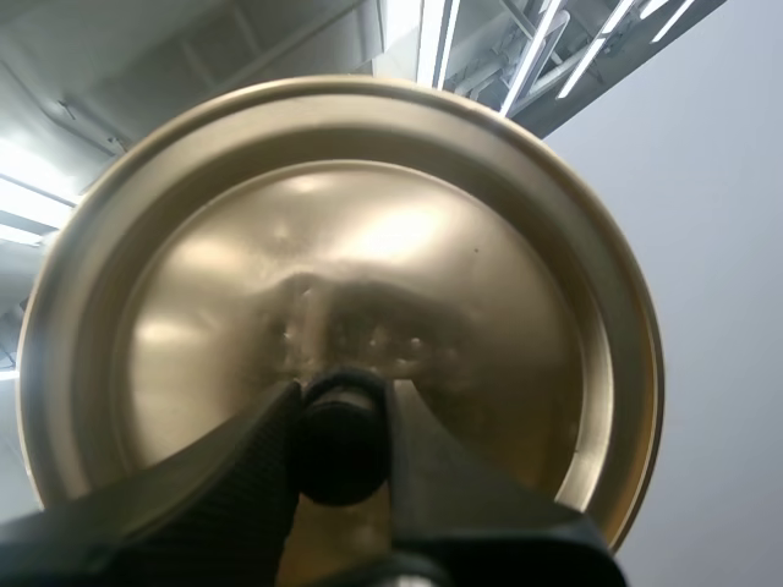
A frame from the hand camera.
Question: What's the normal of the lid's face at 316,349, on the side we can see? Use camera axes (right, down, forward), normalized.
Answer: [0.01, 0.02, -1.00]

